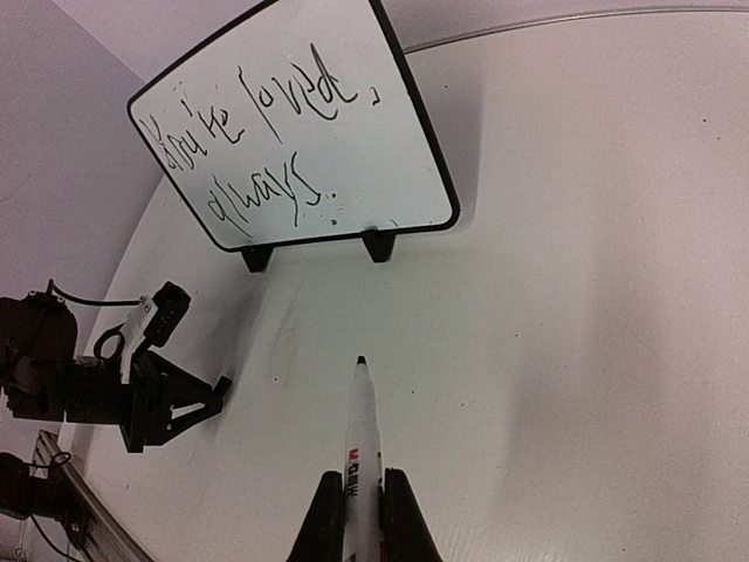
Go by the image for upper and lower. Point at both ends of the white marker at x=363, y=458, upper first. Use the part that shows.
x=363, y=356 and x=364, y=561
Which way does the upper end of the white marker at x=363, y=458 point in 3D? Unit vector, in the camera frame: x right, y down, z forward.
x=-0.03, y=-0.34, z=0.94
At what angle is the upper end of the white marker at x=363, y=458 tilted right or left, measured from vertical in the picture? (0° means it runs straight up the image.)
0°.
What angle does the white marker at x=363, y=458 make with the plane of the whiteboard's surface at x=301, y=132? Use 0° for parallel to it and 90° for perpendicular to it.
54°.
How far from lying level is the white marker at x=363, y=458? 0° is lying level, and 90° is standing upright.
34°.
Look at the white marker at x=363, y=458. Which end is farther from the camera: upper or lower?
Upper.
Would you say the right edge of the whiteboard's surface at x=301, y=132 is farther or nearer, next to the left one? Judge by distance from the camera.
Nearer.
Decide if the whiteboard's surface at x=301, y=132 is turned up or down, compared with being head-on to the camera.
Down.
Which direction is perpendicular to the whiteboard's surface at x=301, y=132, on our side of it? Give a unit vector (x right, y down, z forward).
x=-0.37, y=0.70, z=-0.62
